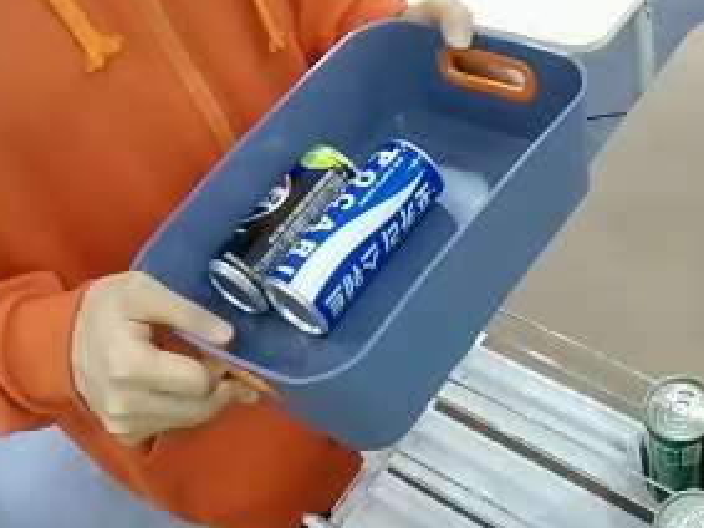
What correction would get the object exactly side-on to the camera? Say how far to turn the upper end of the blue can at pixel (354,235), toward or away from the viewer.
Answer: Turn it toward the viewer by 24°
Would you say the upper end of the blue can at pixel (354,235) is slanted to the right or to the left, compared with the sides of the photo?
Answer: To the right
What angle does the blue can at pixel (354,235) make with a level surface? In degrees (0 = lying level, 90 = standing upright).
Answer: 1°
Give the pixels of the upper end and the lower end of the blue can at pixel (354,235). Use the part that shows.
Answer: (422,152) and (289,321)
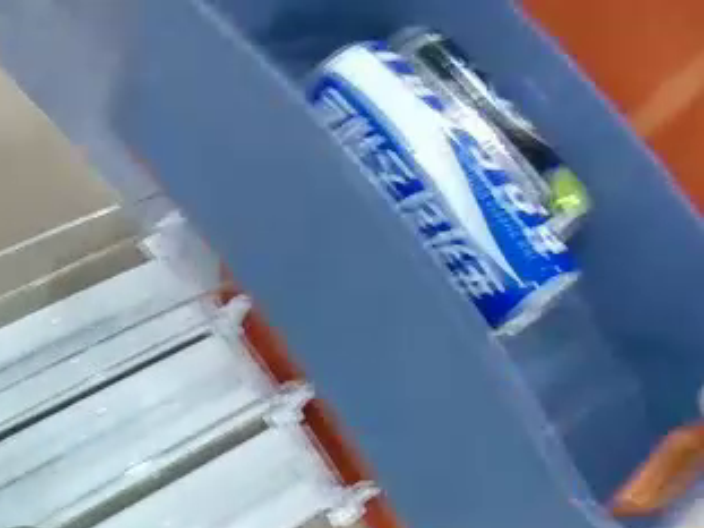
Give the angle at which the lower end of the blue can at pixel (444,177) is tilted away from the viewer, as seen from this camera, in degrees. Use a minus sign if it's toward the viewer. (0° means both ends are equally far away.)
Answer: -15
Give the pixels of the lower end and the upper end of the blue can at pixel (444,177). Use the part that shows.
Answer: (547,308) and (330,57)
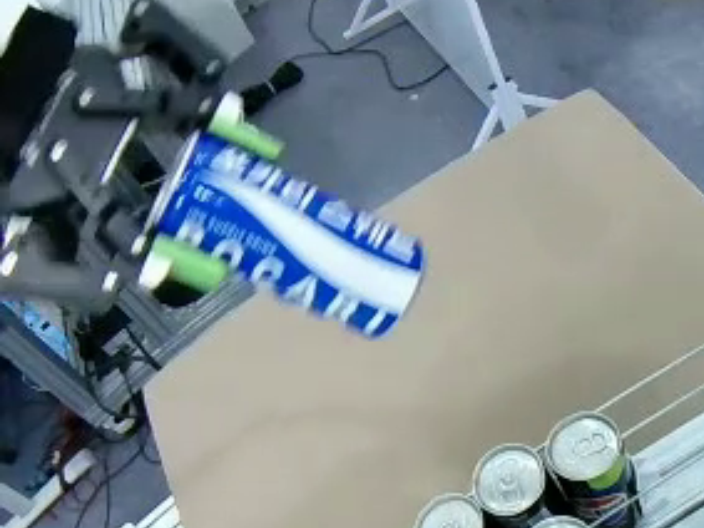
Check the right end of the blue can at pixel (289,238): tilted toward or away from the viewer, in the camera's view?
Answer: Away from the viewer
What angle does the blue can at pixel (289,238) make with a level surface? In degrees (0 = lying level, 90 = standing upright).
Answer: 58°
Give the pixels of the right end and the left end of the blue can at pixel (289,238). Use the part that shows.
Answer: (409,300) and (169,176)
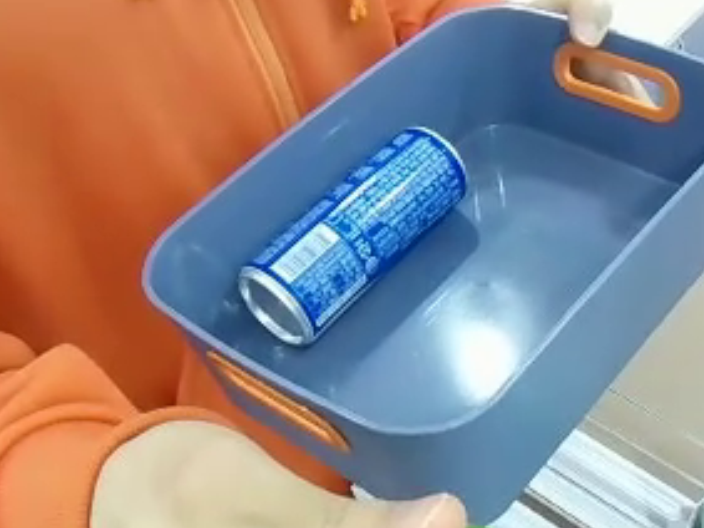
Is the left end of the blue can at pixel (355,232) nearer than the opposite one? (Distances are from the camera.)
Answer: Yep
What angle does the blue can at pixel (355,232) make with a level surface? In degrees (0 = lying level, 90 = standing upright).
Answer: 2°
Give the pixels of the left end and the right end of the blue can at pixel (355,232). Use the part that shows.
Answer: (261,321) and (451,146)
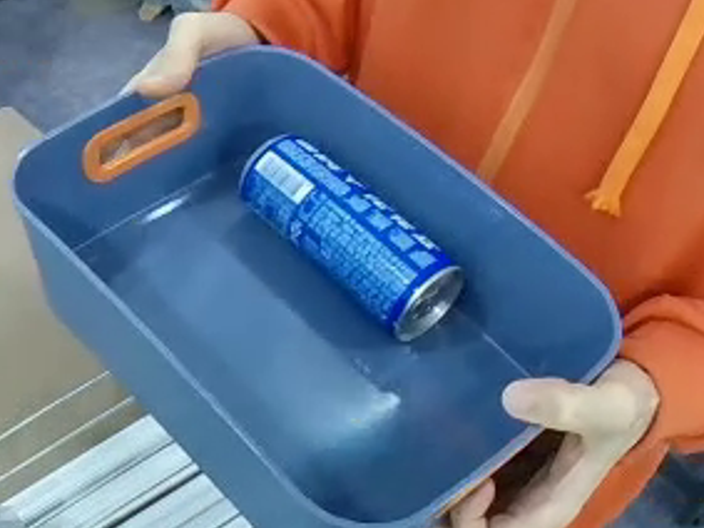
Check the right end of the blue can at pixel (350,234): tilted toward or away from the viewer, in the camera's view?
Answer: Toward the viewer
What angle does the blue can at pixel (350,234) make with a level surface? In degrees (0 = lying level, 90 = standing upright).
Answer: 2°
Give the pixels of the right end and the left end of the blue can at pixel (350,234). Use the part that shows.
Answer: (446,313) and (251,157)
